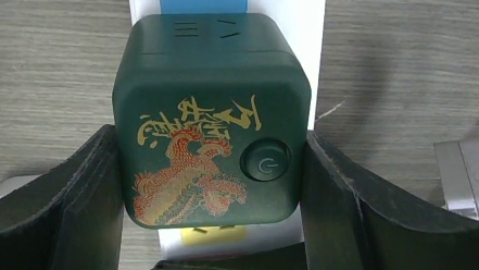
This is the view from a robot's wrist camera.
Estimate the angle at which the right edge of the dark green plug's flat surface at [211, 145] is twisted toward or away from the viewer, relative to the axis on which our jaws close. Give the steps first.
Normal (right, down, forward): (0.12, 0.52, -0.84)
Line between the fingertips: (1.00, 0.00, 0.05)
Result: 4 deg away

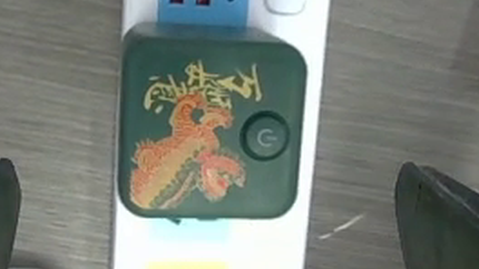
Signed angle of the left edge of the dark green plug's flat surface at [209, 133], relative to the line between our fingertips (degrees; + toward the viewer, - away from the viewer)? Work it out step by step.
Normal (right, down, forward): (0.17, 0.23, -0.96)
Line between the fingertips: (1.00, 0.00, 0.04)
Result: 8

